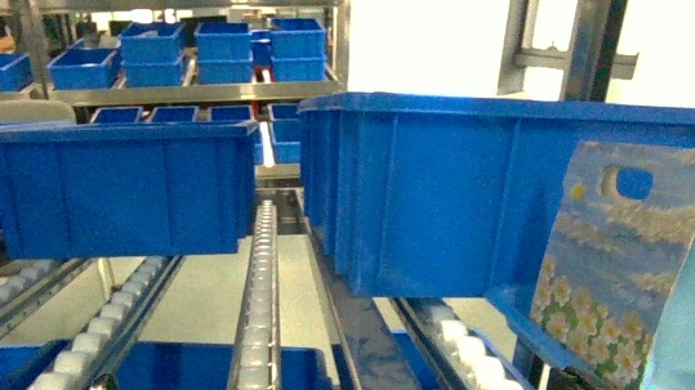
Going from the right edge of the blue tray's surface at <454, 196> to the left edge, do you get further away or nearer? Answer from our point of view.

nearer

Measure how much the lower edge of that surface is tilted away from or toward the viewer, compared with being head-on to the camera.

away from the viewer by 14°

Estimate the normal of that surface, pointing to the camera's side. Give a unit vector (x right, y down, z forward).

[0.15, 0.22, -0.96]

